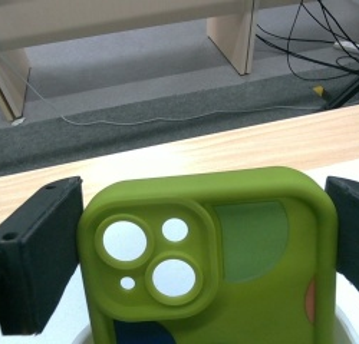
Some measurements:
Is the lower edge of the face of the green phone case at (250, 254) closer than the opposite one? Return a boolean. False
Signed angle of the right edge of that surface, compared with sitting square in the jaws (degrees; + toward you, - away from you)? -2
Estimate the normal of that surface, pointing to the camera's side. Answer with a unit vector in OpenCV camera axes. (0.05, 0.16, -0.99)
